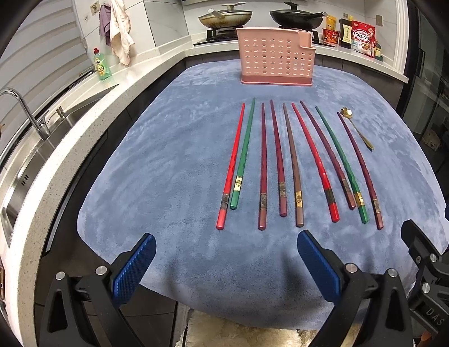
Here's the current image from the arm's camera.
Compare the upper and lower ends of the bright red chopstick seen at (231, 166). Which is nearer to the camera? lower
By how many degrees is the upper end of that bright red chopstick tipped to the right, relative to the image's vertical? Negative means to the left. 11
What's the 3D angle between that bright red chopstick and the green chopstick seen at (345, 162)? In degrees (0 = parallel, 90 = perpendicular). 5°
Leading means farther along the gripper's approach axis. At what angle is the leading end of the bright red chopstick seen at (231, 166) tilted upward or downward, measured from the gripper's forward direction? up by 40°
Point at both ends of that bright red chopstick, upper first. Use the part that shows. (244, 103) and (219, 230)
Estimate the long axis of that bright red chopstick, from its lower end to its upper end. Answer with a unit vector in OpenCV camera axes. [0.17, -0.78, 0.60]
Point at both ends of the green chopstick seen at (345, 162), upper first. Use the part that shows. (315, 106) and (365, 223)
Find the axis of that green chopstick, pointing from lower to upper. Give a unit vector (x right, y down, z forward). [0.09, -0.78, 0.62]
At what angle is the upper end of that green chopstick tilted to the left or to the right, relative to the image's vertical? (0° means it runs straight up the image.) left by 23°
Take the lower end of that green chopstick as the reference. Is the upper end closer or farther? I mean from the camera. farther
